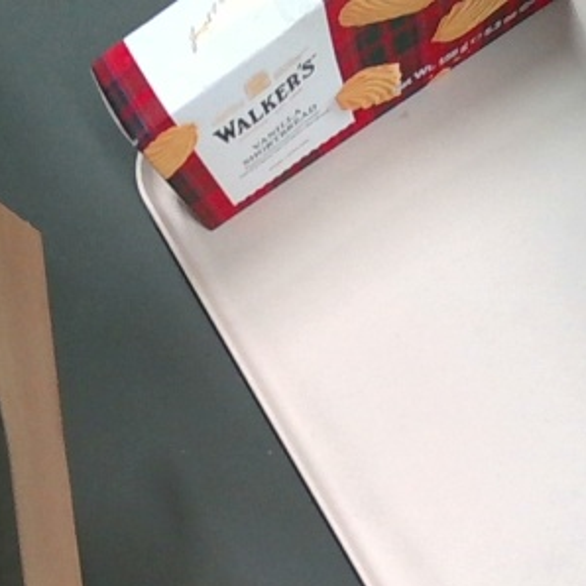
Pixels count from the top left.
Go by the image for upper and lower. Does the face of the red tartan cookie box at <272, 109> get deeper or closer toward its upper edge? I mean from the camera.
closer
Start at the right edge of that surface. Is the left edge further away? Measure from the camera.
no
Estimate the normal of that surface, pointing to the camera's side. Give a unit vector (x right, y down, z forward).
[0.53, 0.76, -0.36]
